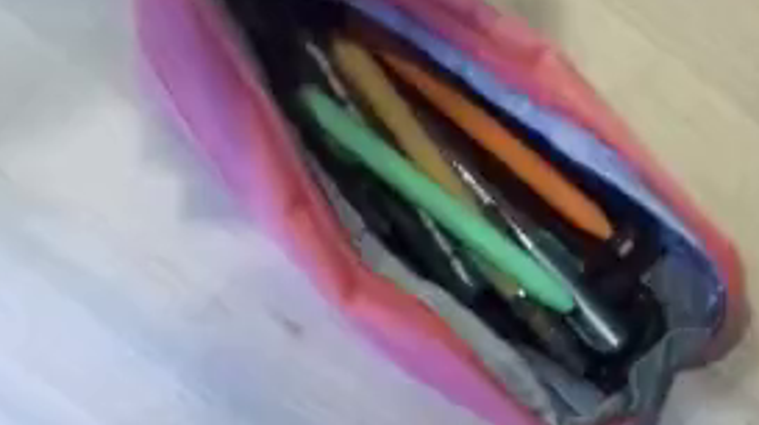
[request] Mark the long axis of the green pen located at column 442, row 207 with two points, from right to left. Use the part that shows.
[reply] column 574, row 309 and column 298, row 94
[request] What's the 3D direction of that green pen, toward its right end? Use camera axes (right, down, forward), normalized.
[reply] x=0.74, y=0.59, z=-0.31
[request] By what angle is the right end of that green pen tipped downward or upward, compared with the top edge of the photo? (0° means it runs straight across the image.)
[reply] downward by 38 deg
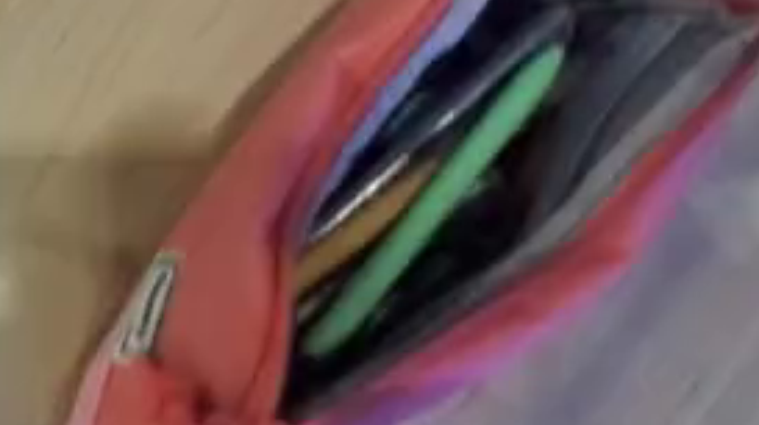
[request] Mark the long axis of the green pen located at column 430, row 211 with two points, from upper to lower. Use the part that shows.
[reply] column 563, row 45 and column 313, row 357
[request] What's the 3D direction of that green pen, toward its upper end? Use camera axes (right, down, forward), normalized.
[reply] x=0.56, y=-0.76, z=0.32
